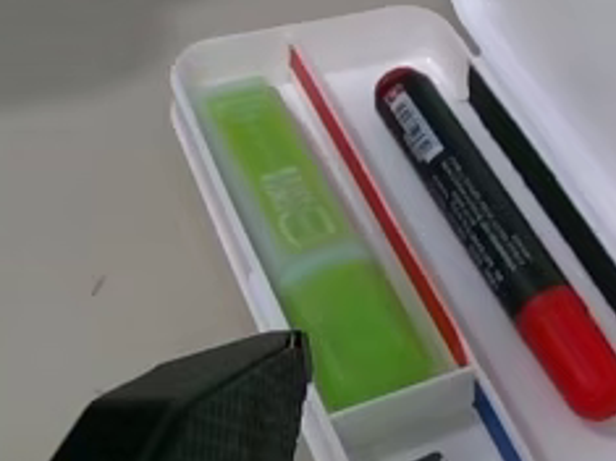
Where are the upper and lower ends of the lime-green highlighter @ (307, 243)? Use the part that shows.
(223, 84) and (389, 396)
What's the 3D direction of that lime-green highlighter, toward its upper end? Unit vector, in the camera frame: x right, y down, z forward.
x=-0.33, y=-0.65, z=0.69
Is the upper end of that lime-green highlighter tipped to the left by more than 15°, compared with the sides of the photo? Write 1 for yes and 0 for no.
1
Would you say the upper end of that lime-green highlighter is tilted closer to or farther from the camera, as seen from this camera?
farther
